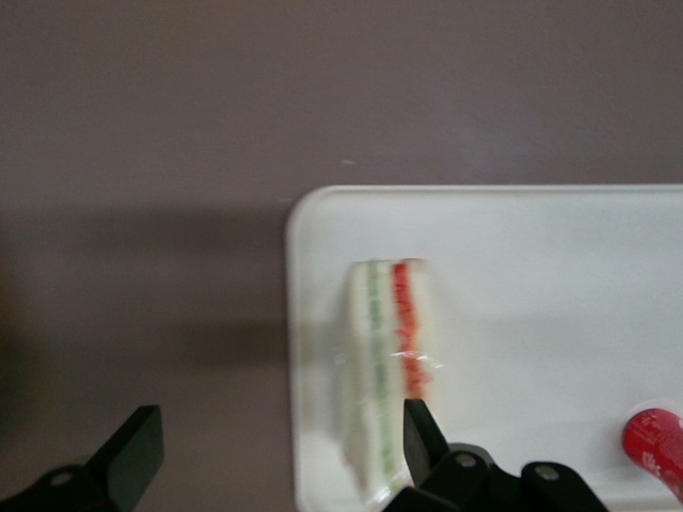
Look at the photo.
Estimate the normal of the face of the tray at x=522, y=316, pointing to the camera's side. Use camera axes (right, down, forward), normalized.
x=0.05, y=0.14, z=-0.99

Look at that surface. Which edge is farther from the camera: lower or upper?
the lower edge

